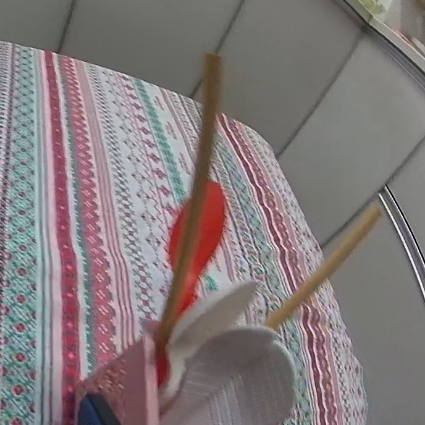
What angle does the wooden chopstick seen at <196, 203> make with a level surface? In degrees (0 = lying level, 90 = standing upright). 61°
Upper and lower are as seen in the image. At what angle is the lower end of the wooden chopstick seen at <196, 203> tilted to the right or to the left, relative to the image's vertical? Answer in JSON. {"direction": "left", "degrees": 11}
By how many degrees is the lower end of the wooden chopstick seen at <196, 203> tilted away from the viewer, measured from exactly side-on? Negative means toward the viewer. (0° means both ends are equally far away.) 17
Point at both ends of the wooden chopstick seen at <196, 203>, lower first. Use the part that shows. <157, 352> and <215, 54>
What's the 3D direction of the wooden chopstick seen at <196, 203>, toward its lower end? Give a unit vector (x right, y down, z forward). (-0.24, 0.93, 0.27)
